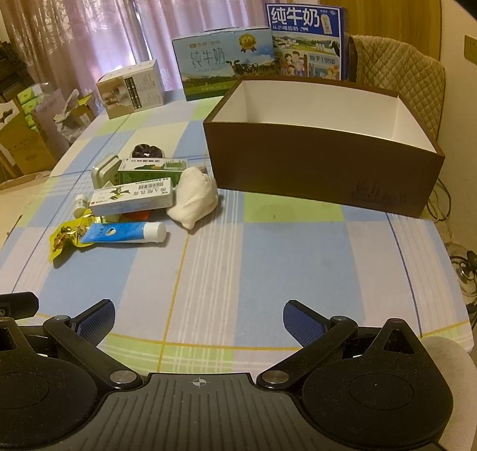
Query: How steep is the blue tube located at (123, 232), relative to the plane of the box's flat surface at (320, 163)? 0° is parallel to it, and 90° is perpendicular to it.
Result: 5°
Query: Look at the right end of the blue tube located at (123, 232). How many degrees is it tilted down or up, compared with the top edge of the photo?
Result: 0°
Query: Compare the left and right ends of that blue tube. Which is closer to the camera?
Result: the right end
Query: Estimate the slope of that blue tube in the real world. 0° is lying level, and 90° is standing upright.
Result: 8°
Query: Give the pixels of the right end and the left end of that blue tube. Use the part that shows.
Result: (166, 233) and (80, 232)
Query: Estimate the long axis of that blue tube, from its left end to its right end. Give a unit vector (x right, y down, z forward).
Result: x=0.96, y=0.00, z=-0.27
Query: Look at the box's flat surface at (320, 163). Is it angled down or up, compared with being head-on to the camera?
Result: down
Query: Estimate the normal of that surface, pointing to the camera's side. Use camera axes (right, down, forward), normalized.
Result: x=-0.26, y=0.73, z=-0.63
